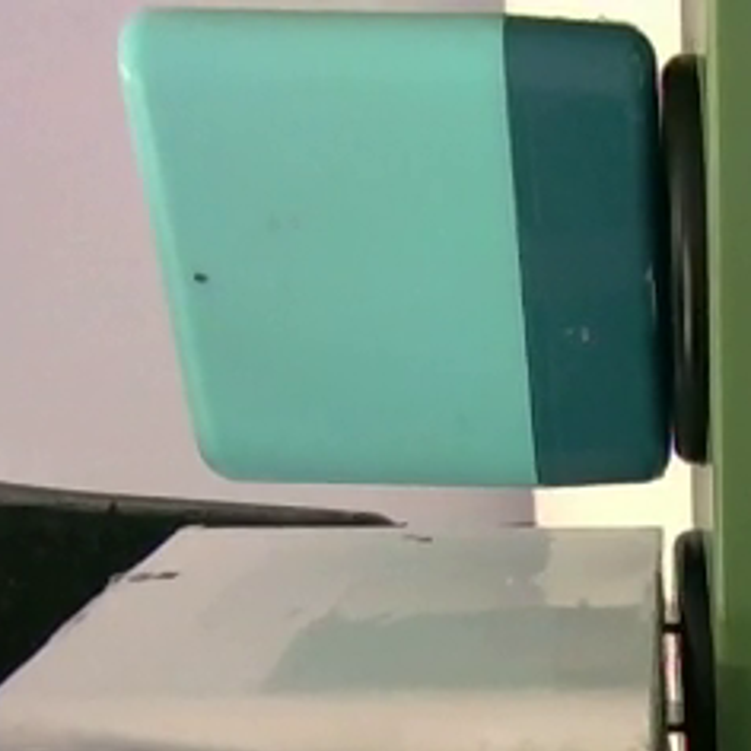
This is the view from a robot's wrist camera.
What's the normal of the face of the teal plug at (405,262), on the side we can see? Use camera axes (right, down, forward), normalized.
(-0.22, 0.17, -0.96)

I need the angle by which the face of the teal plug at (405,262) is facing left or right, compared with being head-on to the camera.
11° left.

